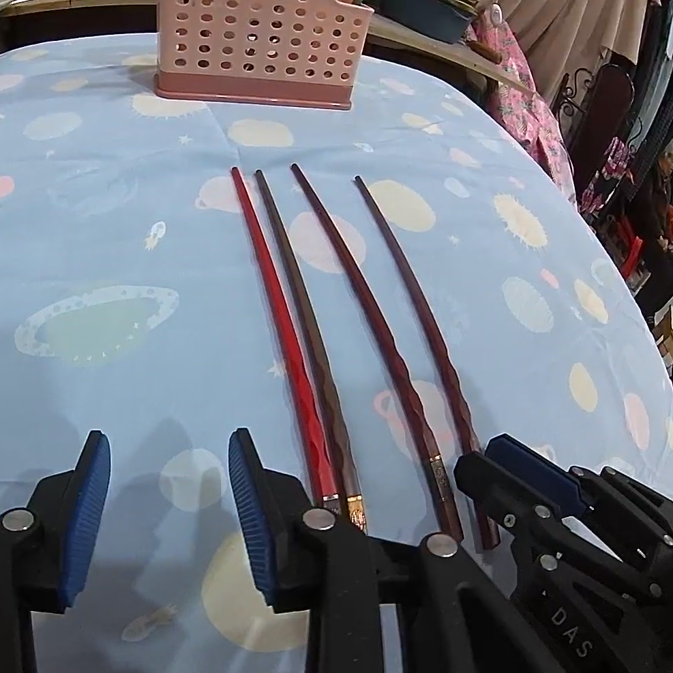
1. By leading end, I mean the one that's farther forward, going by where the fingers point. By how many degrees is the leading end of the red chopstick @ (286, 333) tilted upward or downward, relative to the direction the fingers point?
40 degrees up
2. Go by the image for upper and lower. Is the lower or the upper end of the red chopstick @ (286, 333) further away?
upper
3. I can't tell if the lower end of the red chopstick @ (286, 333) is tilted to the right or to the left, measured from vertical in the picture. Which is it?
right
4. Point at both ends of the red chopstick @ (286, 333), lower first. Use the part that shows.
(327, 502) and (232, 167)
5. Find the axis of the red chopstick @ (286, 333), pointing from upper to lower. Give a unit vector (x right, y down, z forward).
x=0.30, y=0.83, z=-0.47
